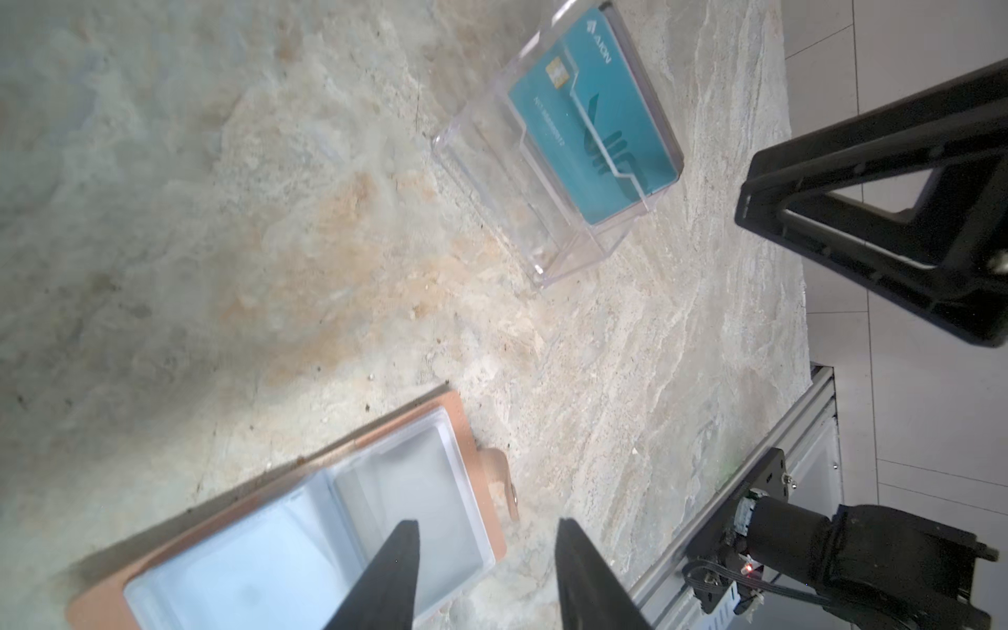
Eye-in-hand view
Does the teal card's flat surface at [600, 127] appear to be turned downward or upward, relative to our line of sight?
down
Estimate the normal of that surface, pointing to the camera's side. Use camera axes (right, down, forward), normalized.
x=-0.30, y=0.64, z=-0.71
